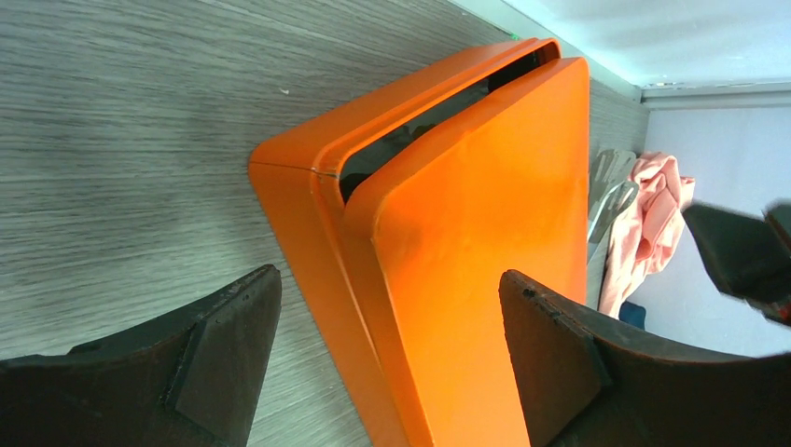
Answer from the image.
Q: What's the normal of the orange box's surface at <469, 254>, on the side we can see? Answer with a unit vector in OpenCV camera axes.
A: [0.74, 0.18, -0.65]
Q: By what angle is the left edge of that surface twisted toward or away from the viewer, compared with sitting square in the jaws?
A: toward the viewer by 47 deg
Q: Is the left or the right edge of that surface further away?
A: the right edge
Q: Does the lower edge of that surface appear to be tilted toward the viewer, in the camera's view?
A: no
